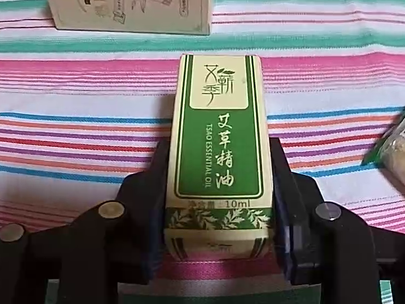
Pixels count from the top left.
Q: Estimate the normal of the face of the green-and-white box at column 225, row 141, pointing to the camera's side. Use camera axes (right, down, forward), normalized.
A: [-0.06, -0.49, -0.87]
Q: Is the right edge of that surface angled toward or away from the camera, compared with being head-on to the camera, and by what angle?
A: 0 deg
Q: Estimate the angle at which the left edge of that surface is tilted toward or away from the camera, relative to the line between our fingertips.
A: away by 2 deg
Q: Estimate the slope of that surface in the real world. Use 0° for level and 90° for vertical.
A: 2 deg
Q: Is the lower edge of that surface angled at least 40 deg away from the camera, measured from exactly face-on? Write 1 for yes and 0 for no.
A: 0
